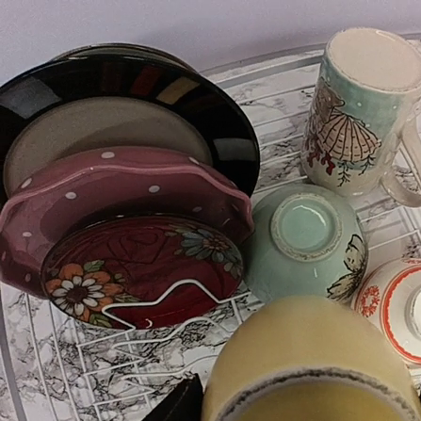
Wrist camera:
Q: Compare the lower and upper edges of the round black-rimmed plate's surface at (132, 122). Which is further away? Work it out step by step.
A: Normal (right, down, forward): (0.28, 0.77, -0.58)
Result: lower
